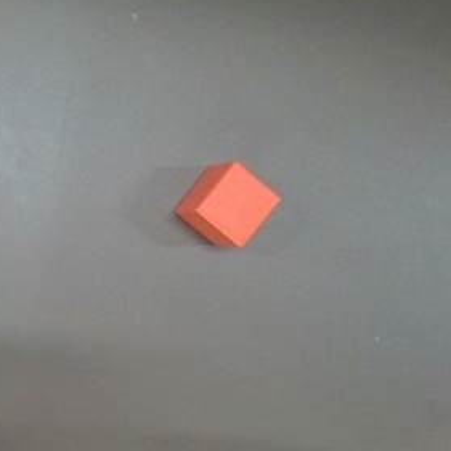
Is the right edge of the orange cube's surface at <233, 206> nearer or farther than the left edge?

farther

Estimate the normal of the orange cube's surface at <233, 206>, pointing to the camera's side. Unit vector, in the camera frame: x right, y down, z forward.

x=0.43, y=0.05, z=-0.90

